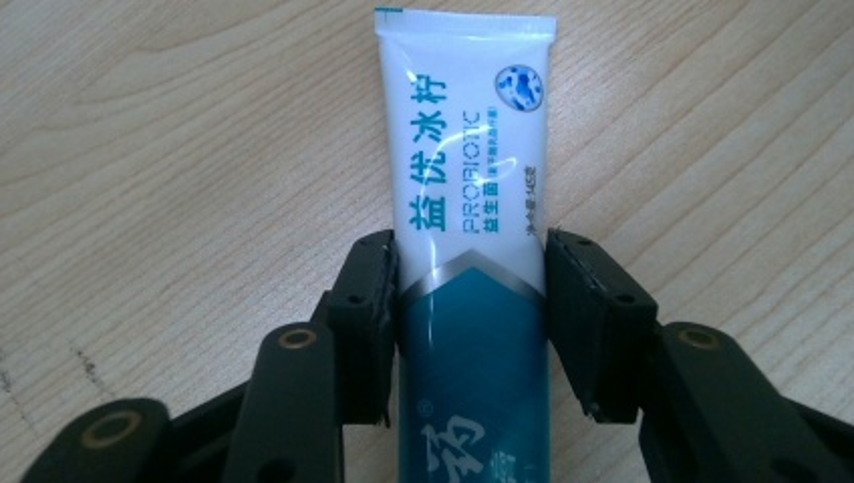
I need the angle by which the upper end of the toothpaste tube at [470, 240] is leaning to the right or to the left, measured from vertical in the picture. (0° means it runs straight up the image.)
To the left by 3°.
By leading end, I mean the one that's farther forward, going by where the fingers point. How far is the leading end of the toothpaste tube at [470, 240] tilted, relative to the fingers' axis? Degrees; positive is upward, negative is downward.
61
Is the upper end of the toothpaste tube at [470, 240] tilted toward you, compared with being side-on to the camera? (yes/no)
No.
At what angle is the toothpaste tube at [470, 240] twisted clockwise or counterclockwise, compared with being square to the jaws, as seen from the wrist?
Counterclockwise by 2°.
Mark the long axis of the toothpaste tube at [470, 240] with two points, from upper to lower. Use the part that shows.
[457, 0] and [482, 482]
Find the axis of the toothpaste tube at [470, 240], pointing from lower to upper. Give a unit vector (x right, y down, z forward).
x=-0.03, y=-0.98, z=0.19
